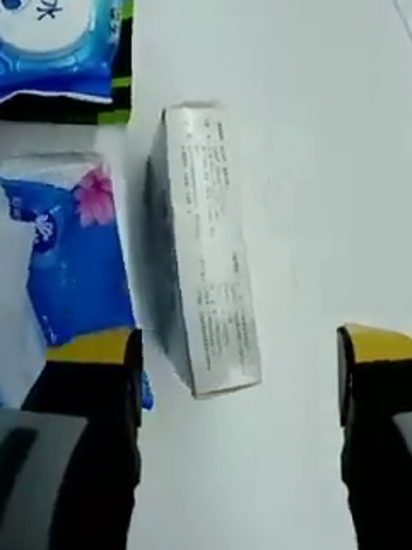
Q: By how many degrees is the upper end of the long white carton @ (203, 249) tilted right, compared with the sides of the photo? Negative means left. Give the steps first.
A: Ends: upper (186, 103); lower (225, 392)
Result: -8
